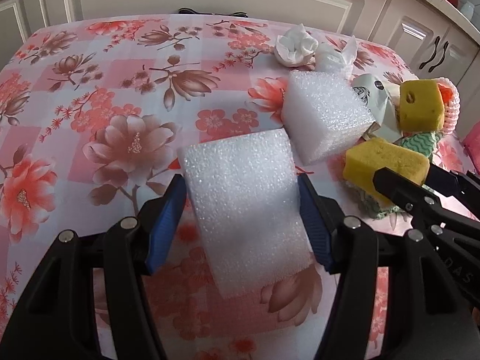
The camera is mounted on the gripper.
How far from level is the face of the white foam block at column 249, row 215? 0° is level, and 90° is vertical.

33°

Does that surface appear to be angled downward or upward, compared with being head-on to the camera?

down

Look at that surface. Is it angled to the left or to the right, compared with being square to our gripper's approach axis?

right

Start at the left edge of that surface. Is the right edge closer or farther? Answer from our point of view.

farther

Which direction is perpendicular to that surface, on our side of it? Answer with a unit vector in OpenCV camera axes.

[0.27, 0.11, -0.96]

